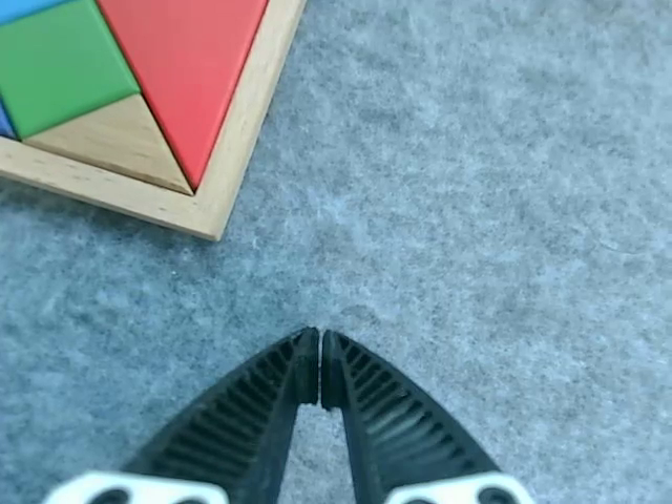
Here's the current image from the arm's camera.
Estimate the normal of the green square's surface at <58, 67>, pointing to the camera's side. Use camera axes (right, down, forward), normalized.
[0.10, -0.17, -0.98]
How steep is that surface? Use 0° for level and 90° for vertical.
2°.
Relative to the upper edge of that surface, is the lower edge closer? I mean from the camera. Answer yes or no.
Yes.
